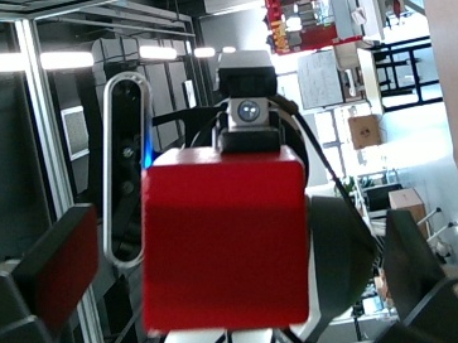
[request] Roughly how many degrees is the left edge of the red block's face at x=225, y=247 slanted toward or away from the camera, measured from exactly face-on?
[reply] Away from the camera by 8°.
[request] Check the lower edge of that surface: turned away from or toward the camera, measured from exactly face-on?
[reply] Away from the camera.
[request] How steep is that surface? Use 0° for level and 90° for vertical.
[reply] 87°.
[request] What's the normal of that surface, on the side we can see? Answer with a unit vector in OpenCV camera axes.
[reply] [-0.13, 0.13, -0.98]
